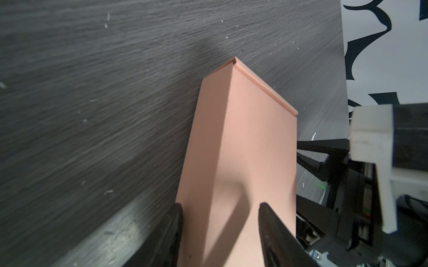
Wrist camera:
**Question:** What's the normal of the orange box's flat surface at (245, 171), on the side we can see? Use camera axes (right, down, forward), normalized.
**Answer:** [0.60, -0.10, -0.80]

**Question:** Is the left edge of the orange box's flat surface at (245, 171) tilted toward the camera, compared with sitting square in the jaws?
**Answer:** Yes.

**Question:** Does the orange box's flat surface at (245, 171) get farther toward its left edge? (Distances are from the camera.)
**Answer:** No.

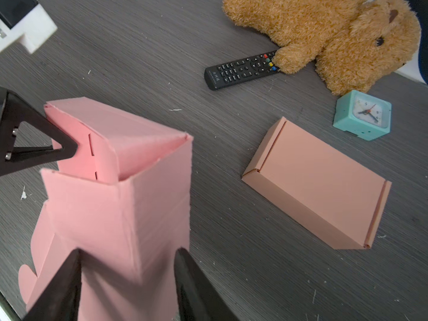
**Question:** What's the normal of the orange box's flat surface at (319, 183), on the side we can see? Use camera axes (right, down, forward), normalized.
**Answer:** [0.35, -0.31, -0.89]

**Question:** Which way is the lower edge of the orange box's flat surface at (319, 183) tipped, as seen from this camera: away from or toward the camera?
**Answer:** Toward.

